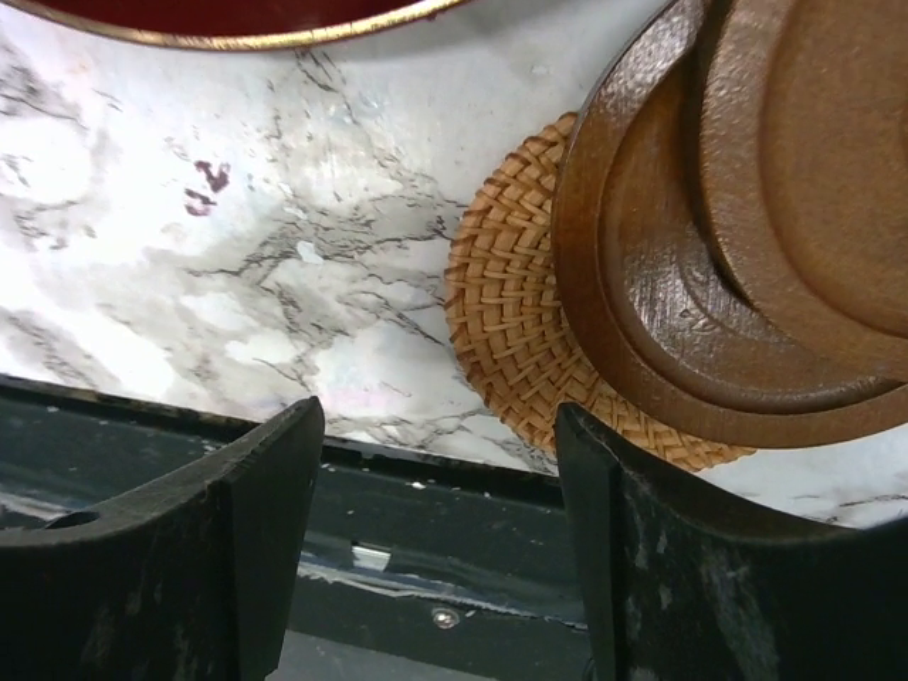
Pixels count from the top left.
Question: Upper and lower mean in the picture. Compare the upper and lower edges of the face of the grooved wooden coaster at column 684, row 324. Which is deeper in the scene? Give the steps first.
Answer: Normal (right, down, forward): x=-0.14, y=0.44, z=-0.89
Result: the lower edge

